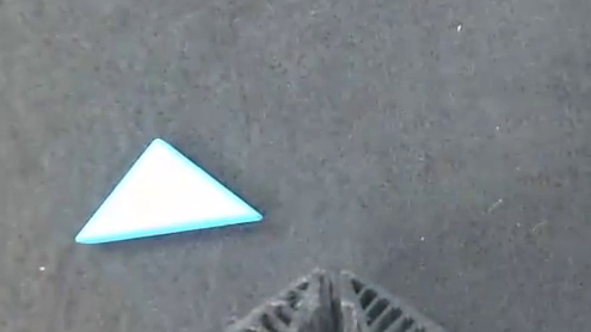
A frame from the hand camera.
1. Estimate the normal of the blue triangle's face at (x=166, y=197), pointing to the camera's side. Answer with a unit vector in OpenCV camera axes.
(-0.12, -0.19, -0.98)
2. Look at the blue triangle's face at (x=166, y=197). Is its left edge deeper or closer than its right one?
deeper
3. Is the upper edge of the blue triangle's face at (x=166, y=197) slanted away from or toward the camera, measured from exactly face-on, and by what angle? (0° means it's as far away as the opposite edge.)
away from the camera by 8 degrees
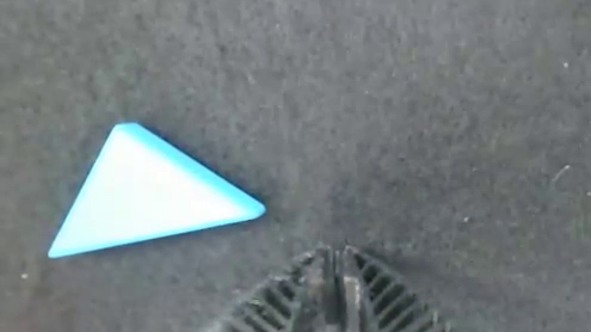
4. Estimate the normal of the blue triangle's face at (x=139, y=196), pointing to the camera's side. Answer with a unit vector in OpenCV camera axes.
(-0.18, 0.15, -0.97)
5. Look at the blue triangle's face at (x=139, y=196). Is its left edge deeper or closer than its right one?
deeper
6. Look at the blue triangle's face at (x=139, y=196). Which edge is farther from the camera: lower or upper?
the lower edge
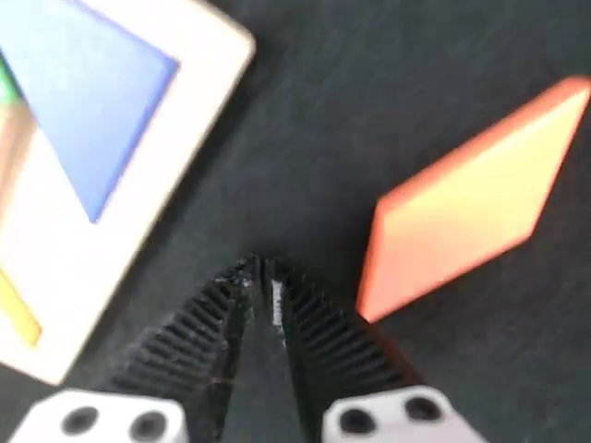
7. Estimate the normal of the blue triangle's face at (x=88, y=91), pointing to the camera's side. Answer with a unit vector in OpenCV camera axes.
(0.01, 0.47, -0.88)
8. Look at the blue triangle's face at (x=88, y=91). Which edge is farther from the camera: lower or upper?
the lower edge
